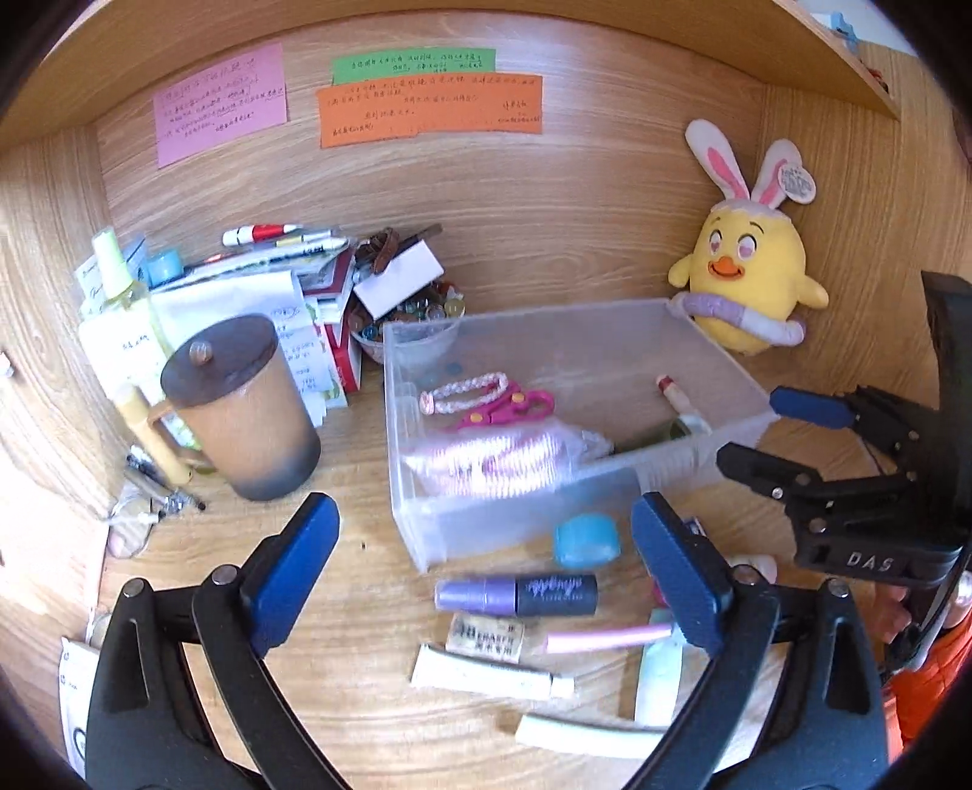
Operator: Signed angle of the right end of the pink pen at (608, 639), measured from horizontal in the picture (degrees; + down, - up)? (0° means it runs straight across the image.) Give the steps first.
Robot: Ends: right (673, 629); left (542, 644)
Result: -6
